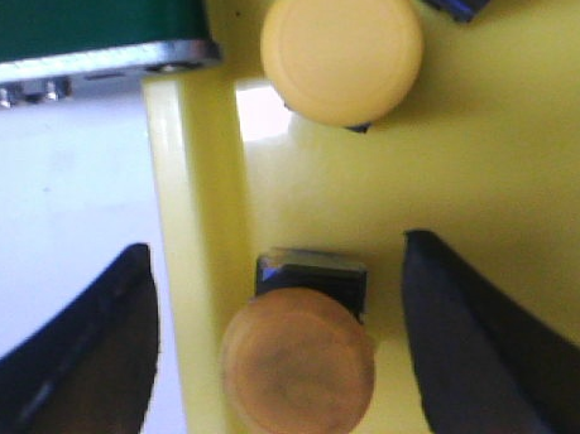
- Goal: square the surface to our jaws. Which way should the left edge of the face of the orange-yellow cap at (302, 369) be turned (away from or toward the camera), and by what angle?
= Turn it toward the camera by 5°
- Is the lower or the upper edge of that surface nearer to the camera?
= The upper edge
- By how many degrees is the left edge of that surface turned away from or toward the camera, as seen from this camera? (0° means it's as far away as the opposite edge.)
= Away from the camera by 3°
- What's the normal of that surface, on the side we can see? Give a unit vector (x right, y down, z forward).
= (-0.07, 0.13, -0.99)
